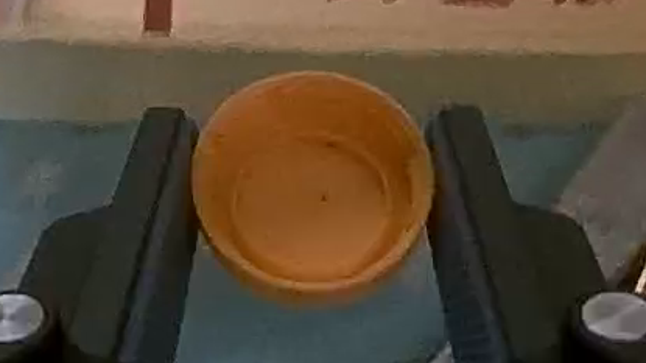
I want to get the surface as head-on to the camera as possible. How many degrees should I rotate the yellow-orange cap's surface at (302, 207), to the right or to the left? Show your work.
Normal (right, down, forward): (0.09, -0.20, -0.98)
Result: turn it to the left by 4°
